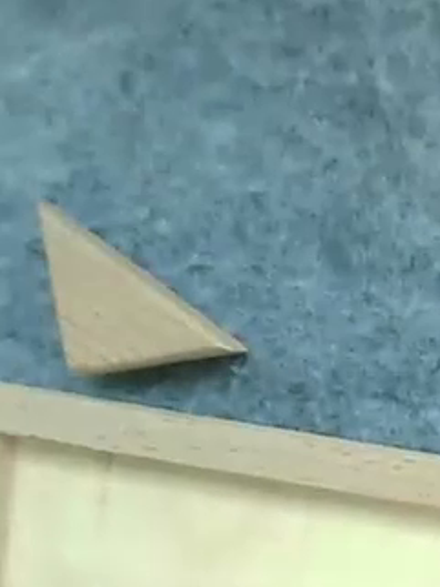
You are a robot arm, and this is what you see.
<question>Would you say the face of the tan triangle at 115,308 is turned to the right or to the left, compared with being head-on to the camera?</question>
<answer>to the left</answer>
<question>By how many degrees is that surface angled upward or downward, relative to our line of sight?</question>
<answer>6 degrees upward</answer>
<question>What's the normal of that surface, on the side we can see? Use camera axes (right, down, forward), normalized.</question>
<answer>x=-0.46, y=-0.11, z=-0.88</answer>
